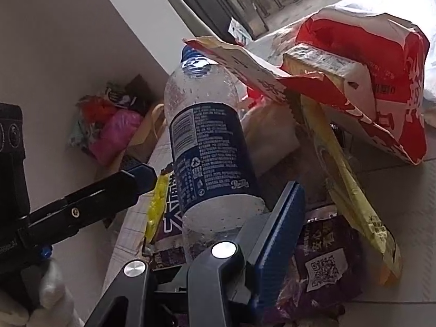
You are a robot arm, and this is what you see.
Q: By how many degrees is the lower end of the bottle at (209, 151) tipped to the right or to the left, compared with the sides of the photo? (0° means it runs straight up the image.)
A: 9° right
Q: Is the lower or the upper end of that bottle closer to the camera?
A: lower
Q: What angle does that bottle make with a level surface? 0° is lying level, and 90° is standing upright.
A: 17°
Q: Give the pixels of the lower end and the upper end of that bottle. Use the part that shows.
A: (231, 255) and (199, 45)
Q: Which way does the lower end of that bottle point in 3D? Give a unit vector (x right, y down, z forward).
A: x=0.14, y=0.81, z=-0.58
